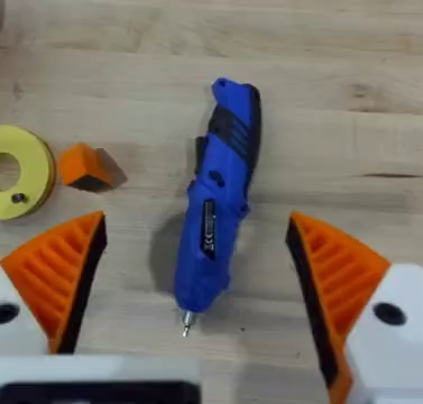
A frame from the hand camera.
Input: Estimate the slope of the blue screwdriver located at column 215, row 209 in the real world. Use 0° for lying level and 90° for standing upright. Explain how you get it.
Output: Ends: lower column 185, row 336; upper column 245, row 82
Axis, upper to lower (right, down, forward): [-0.23, 0.97, -0.08]
Up: [0.02, -0.03, -1.00]
Result: 2°
